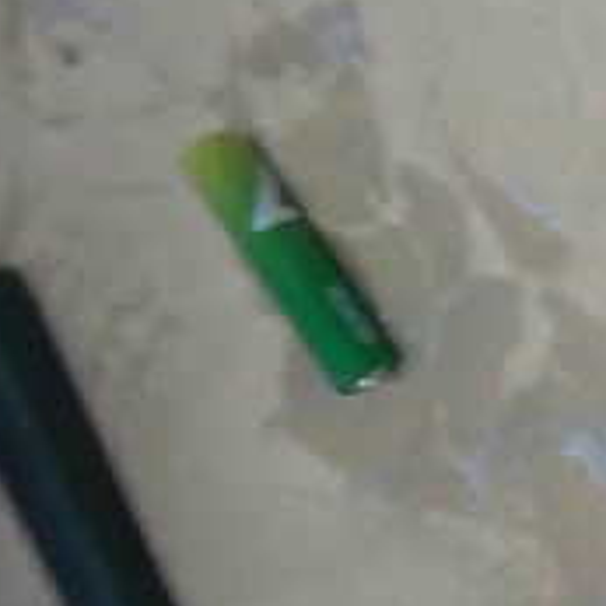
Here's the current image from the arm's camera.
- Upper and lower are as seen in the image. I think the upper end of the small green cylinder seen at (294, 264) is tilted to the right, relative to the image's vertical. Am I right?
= nope
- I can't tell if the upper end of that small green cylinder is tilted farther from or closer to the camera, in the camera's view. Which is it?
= farther from the camera
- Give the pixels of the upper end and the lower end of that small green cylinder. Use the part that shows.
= (206, 137) and (376, 382)
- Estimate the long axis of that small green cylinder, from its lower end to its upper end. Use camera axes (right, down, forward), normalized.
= x=-0.50, y=-0.81, z=0.29
